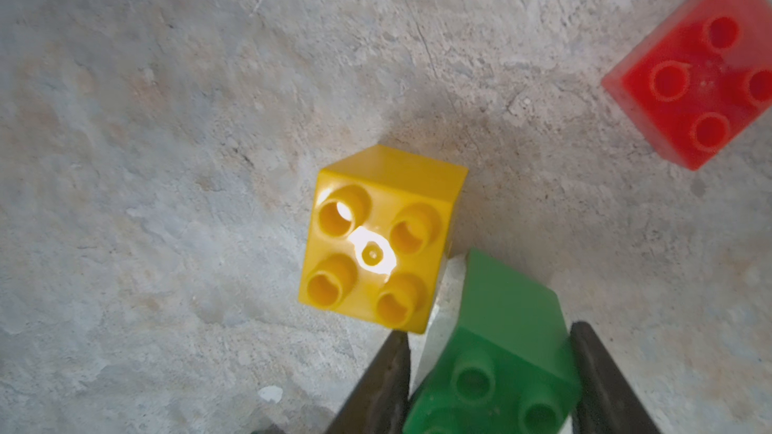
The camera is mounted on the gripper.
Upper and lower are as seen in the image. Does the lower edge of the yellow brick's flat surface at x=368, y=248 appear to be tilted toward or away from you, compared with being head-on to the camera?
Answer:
Away from me.
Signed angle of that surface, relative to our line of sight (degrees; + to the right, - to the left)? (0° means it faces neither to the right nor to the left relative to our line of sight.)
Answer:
-22
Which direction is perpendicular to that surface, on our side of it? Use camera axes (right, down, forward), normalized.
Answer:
x=-0.31, y=0.31, z=-0.90
